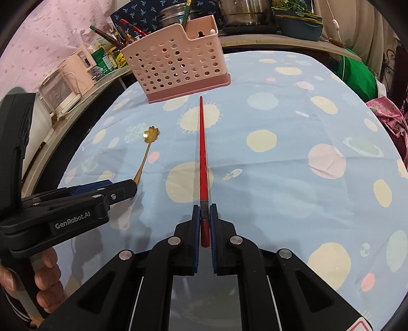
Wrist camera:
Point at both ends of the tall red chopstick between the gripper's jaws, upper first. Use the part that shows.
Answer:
(201,96) and (205,247)
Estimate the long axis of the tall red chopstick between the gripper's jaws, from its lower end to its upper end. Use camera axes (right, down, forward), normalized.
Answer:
x=-0.03, y=-0.74, z=0.68
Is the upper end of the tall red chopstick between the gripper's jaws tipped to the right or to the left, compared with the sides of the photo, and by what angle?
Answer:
2 degrees to the left
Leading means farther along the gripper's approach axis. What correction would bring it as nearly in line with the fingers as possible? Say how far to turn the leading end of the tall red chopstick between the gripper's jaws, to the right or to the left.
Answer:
Turn it 2 degrees to the right
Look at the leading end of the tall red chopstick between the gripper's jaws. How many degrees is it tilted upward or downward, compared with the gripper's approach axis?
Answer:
35 degrees upward
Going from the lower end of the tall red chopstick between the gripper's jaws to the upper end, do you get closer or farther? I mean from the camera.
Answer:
Farther
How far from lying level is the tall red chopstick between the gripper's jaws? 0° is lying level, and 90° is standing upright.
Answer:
5 degrees
